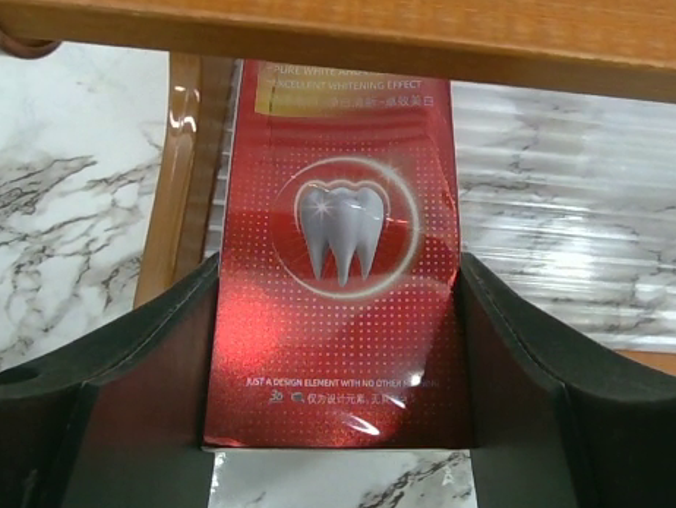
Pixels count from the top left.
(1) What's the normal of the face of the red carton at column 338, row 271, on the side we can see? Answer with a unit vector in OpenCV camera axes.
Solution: x=0.04, y=-0.29, z=-0.96
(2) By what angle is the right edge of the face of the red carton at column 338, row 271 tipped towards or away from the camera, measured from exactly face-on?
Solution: 2° away.
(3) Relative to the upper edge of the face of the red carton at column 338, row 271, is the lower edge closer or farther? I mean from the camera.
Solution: Closer.
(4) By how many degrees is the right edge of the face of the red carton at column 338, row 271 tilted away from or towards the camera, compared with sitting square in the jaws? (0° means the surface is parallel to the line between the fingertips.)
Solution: 6° away.
